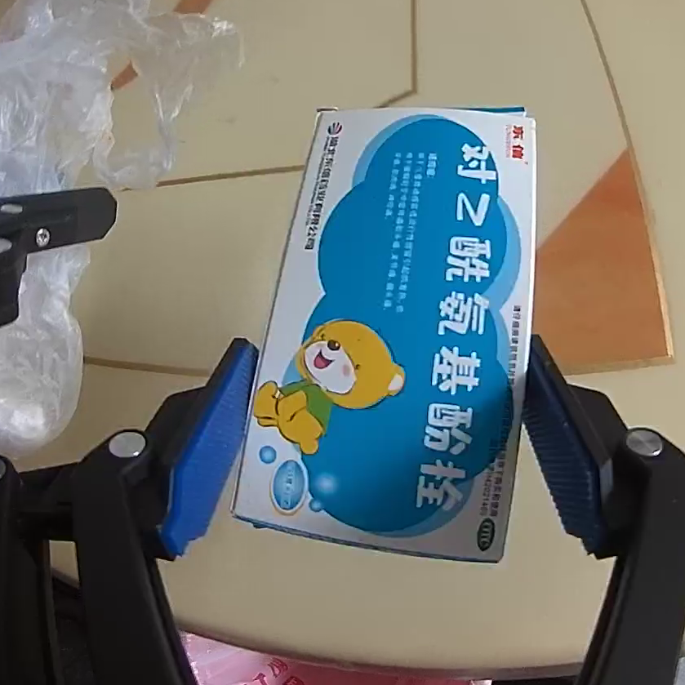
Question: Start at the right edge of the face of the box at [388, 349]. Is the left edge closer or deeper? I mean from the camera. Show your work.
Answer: Normal (right, down, forward): [-0.22, -0.18, -0.96]
Result: Deeper

